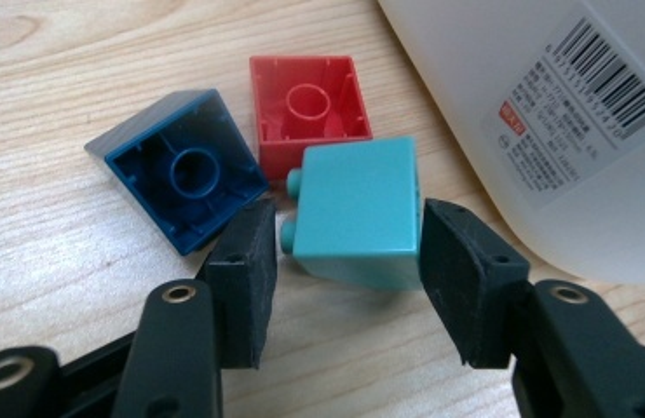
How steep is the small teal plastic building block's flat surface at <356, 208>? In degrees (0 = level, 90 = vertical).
20°
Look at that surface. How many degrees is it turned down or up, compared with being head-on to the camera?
up by 24°
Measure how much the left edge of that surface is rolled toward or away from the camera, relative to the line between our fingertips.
away from the camera by 12°
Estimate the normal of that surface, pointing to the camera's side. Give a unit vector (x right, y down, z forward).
[-0.18, -0.40, -0.90]
